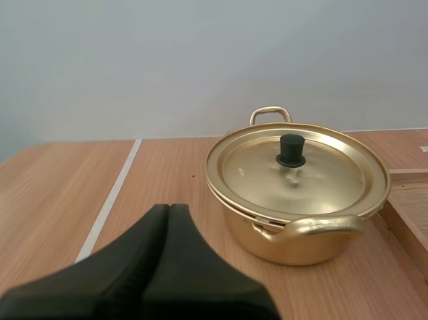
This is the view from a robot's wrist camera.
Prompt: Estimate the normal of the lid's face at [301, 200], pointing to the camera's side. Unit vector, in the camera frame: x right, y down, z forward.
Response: [-0.07, -0.85, -0.53]

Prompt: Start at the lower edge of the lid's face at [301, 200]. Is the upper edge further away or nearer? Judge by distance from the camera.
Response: further away

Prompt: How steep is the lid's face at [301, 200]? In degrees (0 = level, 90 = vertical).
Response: 1 degree

